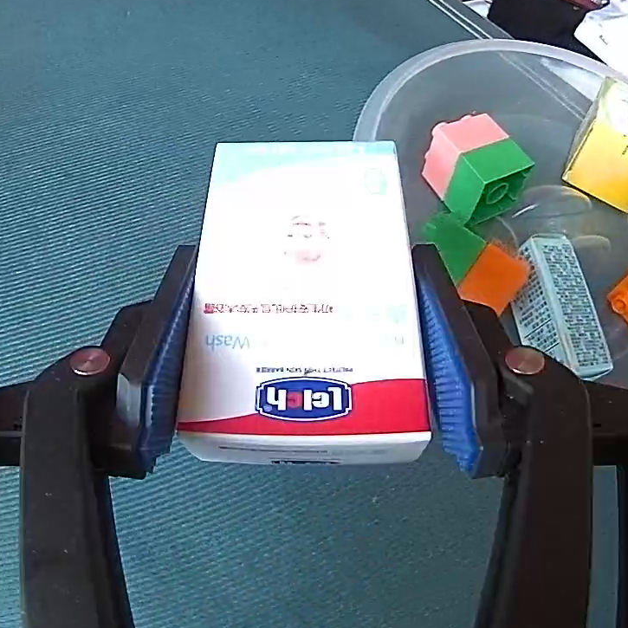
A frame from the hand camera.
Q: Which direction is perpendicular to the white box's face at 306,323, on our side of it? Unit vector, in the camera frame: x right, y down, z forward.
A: [0.00, -0.41, -0.91]
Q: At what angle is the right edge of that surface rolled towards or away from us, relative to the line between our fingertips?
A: 2 deg towards us
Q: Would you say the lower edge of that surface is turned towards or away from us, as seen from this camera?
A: Towards us
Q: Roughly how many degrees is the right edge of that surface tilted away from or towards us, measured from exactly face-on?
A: 1 deg towards us
